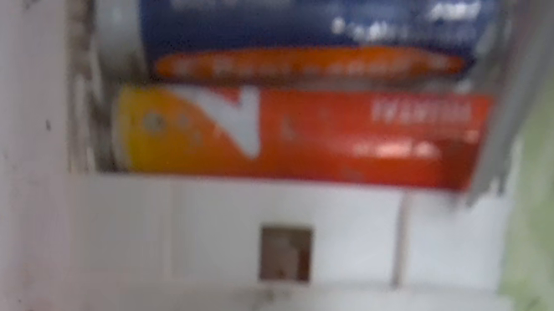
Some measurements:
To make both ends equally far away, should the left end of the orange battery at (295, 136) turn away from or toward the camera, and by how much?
turn it 3 degrees toward the camera
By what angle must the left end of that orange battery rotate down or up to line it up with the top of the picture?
turn it 3 degrees down
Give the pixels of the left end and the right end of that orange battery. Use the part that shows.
(111, 127) and (482, 145)
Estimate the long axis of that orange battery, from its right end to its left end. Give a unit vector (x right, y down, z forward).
x=-1.00, y=-0.05, z=0.07
